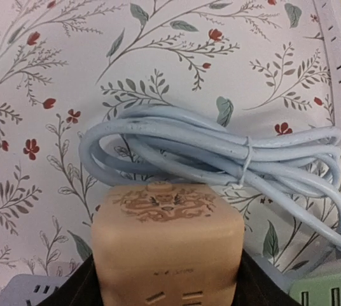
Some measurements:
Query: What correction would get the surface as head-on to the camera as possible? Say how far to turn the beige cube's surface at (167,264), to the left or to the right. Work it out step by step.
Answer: Normal (right, down, forward): (0.13, 0.13, -0.98)
Result: Turn it left by 8 degrees.
